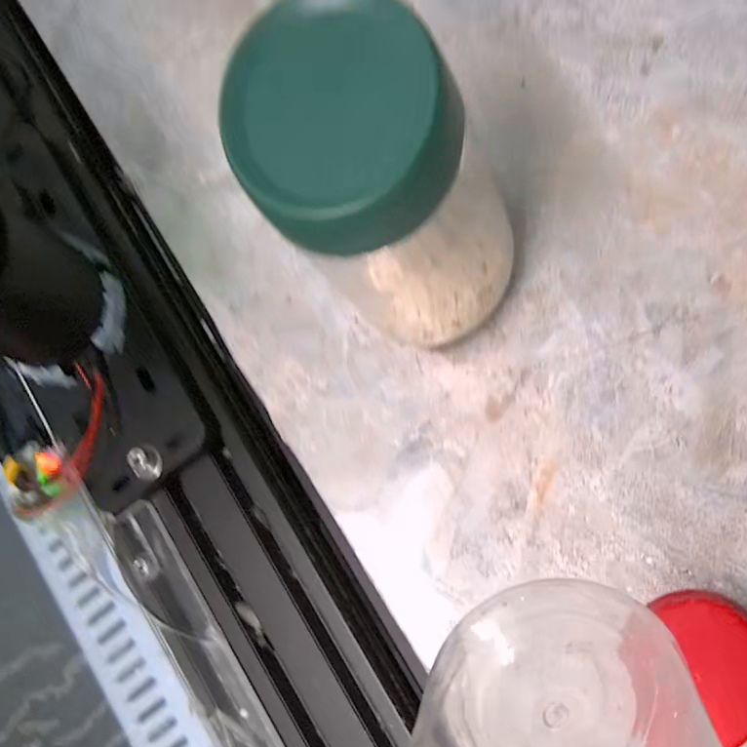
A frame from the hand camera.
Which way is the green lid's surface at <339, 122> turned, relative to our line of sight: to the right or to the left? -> To the left.
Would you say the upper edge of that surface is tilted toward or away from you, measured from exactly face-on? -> Away from me.
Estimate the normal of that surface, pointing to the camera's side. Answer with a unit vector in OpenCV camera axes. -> x=-0.40, y=-0.28, z=-0.87
